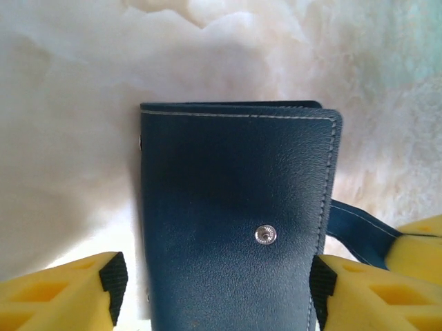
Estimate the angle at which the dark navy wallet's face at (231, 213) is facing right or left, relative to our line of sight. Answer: Right by 2°.
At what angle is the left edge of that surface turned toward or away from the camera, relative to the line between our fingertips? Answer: Away by 1°.
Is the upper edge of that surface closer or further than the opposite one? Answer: Closer.
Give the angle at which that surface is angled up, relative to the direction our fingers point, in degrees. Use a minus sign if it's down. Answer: 11
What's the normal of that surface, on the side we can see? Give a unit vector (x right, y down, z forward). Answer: [-0.01, 0.25, -0.97]
